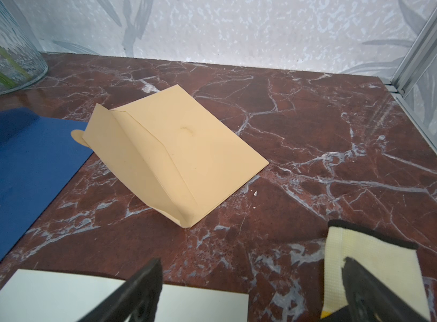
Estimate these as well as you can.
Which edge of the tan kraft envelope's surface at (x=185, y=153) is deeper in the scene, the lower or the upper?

the upper edge

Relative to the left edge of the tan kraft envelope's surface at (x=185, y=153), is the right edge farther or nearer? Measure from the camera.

nearer

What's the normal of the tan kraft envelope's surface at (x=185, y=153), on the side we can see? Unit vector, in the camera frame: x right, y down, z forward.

(-0.08, -0.64, -0.76)

